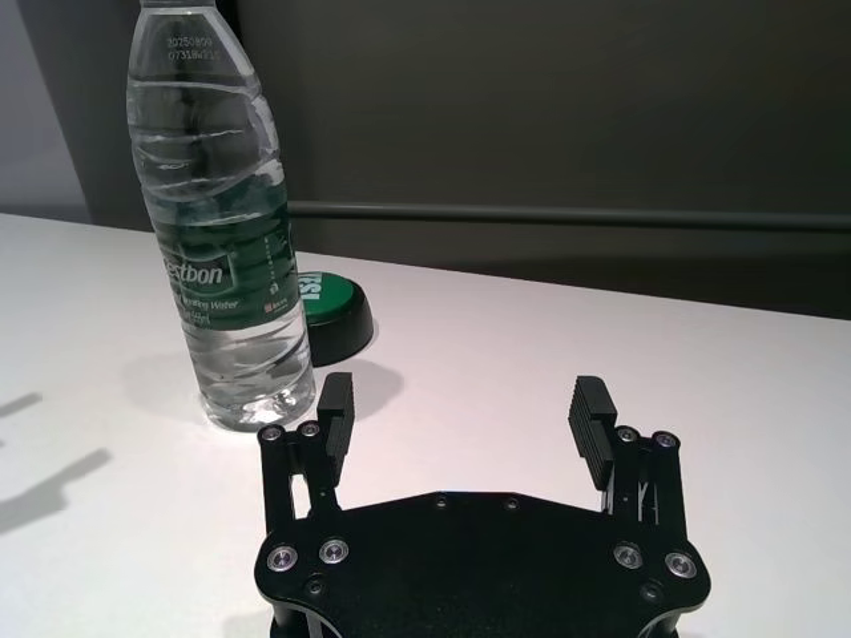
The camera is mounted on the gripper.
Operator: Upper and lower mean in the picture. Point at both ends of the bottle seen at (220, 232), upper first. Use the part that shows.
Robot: (164, 0) and (268, 426)
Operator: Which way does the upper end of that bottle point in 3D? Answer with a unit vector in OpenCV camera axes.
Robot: [-0.04, -0.87, -0.49]
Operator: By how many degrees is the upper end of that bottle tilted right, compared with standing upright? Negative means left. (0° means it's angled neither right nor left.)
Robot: -2
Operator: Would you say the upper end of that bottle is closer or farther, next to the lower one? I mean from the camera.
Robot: closer
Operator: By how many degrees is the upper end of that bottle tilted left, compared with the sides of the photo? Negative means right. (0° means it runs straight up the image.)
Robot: 14
